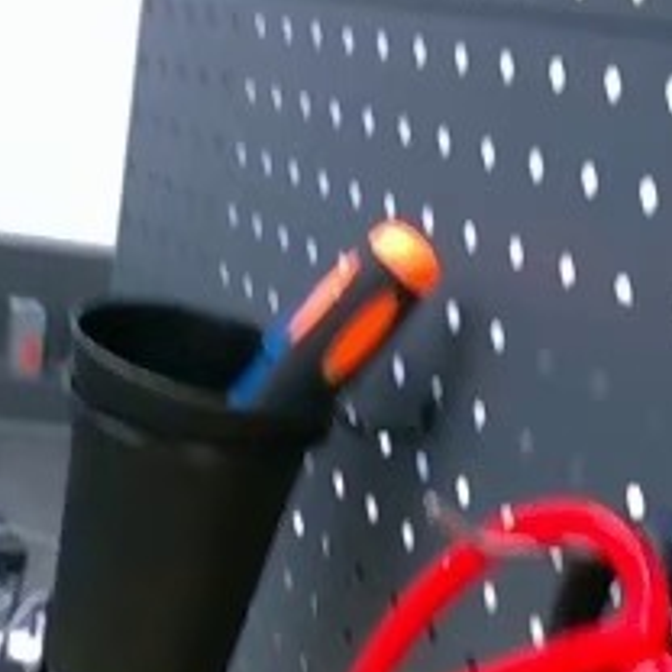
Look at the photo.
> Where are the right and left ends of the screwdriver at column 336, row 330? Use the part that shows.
column 428, row 241 and column 246, row 417
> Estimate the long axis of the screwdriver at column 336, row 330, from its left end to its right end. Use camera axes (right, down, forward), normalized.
[0.70, -0.67, -0.24]
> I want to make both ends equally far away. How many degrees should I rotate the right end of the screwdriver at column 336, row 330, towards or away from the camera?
turn it 14 degrees away from the camera
